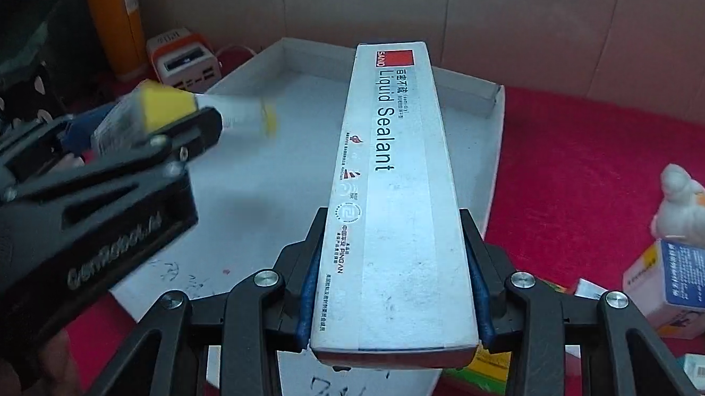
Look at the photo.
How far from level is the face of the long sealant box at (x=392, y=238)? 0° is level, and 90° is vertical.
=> 6°
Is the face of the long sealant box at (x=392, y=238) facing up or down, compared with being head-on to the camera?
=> Up
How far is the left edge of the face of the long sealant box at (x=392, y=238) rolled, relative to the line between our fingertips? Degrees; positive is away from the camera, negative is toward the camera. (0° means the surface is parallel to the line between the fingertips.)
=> 4
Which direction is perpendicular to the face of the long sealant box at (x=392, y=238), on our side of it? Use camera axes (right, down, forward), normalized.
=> [-0.14, -0.64, -0.76]
